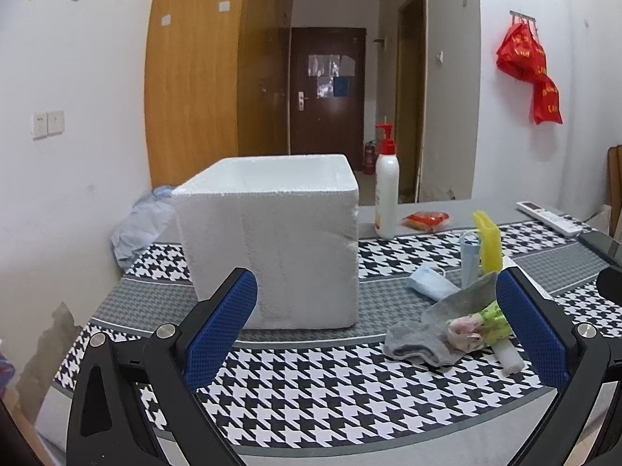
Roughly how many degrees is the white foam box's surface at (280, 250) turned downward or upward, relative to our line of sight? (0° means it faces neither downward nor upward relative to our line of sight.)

down by 29°

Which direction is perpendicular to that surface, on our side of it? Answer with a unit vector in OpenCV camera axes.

[-0.03, 0.43, -0.90]

